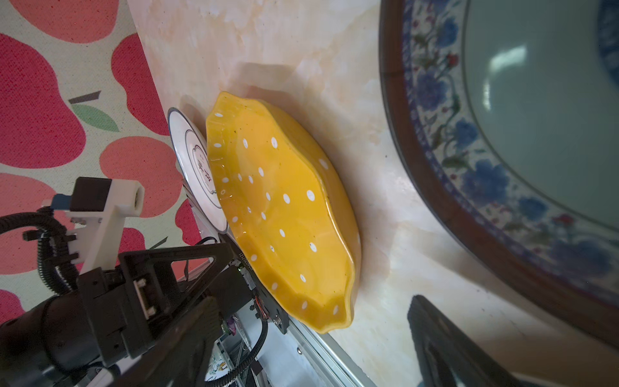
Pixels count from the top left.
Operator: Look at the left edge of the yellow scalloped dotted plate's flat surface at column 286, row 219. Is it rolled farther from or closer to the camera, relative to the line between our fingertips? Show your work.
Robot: Normal (right, down, forward): (-0.71, 0.39, -0.59)
Line between the fingertips: (1.00, 0.00, 0.00)
Result: farther from the camera
